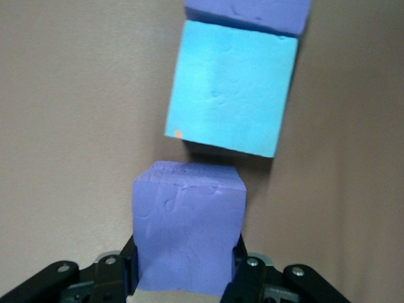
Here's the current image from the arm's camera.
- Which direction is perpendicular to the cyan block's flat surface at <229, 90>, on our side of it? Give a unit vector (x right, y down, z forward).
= (-0.02, 0.03, -1.00)
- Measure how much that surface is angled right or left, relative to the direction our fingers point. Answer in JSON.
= {"direction": "left", "degrees": 1}
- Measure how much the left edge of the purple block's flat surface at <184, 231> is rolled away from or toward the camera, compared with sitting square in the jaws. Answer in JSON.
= {"direction": "none", "degrees": 0}
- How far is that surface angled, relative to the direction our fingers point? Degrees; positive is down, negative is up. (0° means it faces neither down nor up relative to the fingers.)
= 1
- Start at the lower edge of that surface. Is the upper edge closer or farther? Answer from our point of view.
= Closer.
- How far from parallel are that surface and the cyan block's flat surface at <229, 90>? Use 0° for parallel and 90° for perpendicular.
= 4 degrees.
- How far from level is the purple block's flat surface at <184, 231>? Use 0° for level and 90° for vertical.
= 3 degrees.
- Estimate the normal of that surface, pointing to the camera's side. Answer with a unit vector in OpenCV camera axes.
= (-0.01, 0.10, -1.00)
